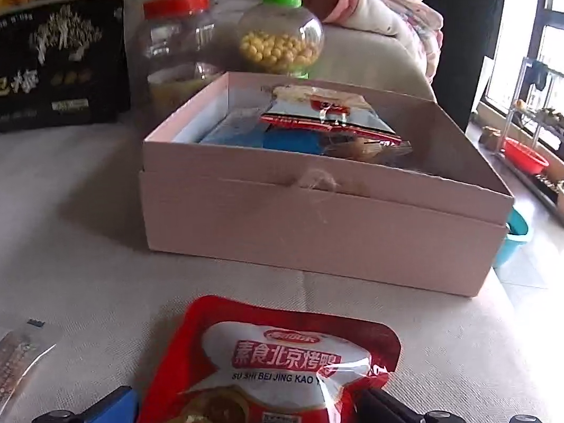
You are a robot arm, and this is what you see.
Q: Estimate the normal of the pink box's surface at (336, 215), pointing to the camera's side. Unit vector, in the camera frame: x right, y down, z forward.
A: (-0.11, 0.49, -0.86)
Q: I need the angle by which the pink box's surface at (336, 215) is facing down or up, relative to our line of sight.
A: down by 30°
